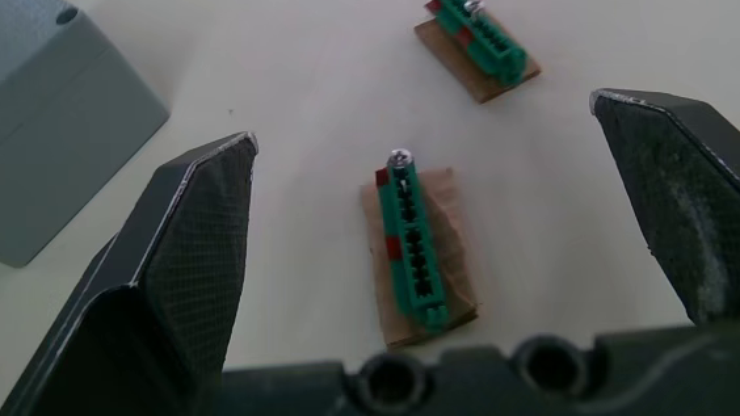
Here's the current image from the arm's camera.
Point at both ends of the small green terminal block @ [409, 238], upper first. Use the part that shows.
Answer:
[392, 150] and [427, 333]
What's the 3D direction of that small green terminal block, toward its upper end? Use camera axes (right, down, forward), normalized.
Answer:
x=-0.13, y=-0.87, z=0.48
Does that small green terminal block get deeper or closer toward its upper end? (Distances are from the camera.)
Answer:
deeper
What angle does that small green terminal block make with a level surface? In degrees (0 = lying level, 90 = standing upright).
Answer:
2°
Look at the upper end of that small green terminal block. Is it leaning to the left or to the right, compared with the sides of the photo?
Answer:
left
